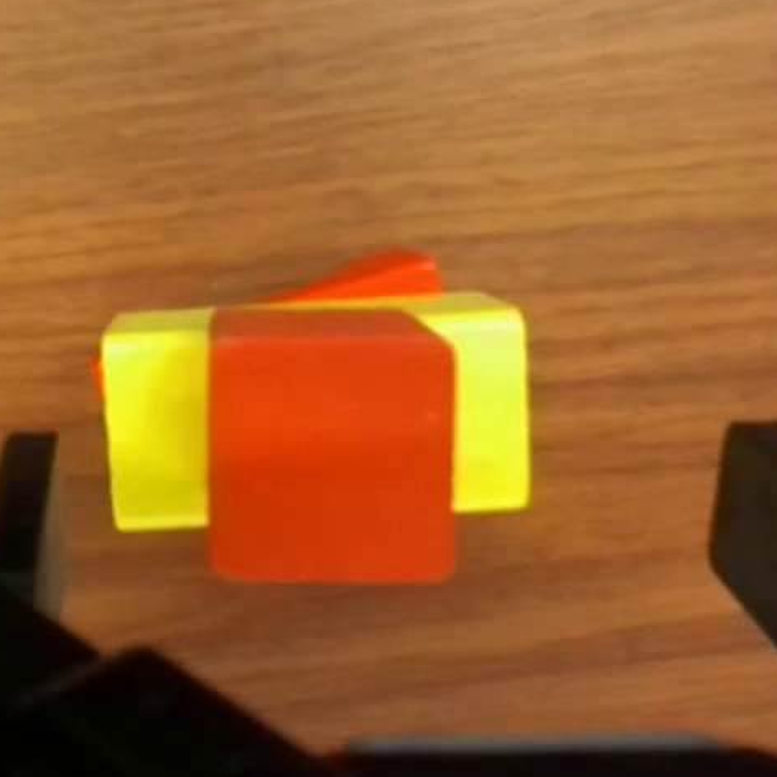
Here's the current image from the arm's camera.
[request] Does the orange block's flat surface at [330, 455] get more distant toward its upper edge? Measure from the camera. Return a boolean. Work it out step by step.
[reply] Normal (right, down, forward): (0.09, 0.23, -0.97)
Result: False
